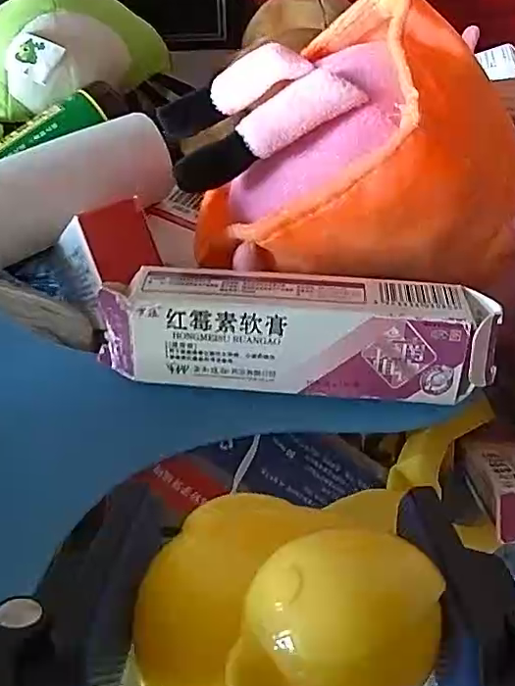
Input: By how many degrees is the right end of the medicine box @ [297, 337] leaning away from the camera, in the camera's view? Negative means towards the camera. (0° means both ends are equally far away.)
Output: -1
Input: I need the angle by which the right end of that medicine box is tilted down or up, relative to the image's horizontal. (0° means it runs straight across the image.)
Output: 5 degrees down.
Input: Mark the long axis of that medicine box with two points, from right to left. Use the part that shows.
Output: [496, 355] and [98, 320]
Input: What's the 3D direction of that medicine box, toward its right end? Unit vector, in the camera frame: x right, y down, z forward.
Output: (0.99, 0.09, -0.08)
